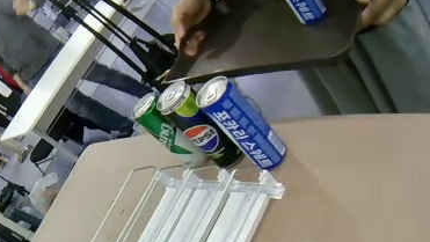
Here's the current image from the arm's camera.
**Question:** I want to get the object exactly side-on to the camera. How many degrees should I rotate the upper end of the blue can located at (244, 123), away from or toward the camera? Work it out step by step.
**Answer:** Ends: upper (207, 82); lower (278, 166)
Axis, lower to upper (right, down, forward): (-0.61, -0.68, -0.40)
Result: Turn it 27 deg away from the camera.

